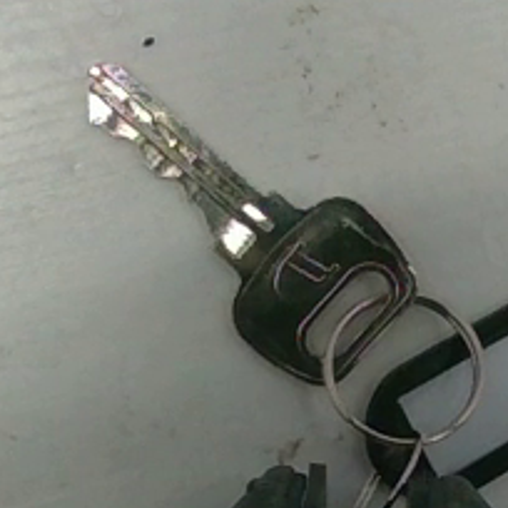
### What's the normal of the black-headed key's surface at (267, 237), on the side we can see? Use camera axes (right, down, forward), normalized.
[0.09, 0.00, -1.00]

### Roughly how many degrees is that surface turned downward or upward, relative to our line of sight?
Up by 1 degree.

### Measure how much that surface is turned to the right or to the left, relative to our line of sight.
Right by 6 degrees.

